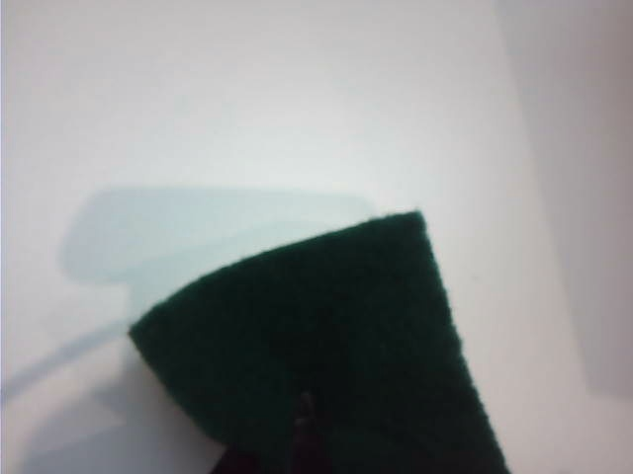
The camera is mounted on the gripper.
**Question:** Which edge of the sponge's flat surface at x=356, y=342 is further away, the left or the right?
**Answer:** The right edge

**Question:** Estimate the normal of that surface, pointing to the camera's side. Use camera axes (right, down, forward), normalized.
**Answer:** (0.27, -0.12, -0.95)

